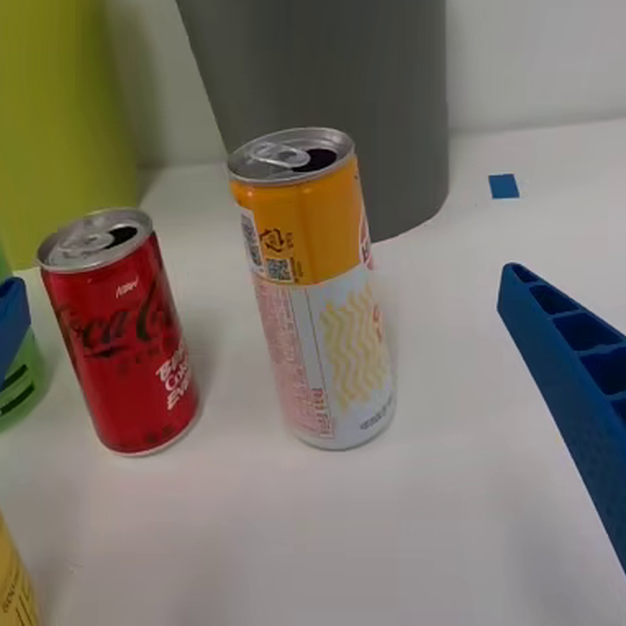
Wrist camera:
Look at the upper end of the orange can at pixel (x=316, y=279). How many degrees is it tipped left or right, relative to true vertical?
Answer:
right by 1°
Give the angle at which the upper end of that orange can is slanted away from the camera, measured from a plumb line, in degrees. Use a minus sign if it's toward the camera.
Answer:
1
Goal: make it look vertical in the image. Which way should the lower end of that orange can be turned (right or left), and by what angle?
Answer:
turn it left by 10°
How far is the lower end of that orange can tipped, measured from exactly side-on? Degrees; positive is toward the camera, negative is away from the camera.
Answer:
-34
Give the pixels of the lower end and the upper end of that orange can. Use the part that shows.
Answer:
(x=345, y=448) and (x=290, y=130)
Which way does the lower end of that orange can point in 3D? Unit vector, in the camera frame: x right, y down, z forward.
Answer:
x=0.14, y=0.81, z=0.57
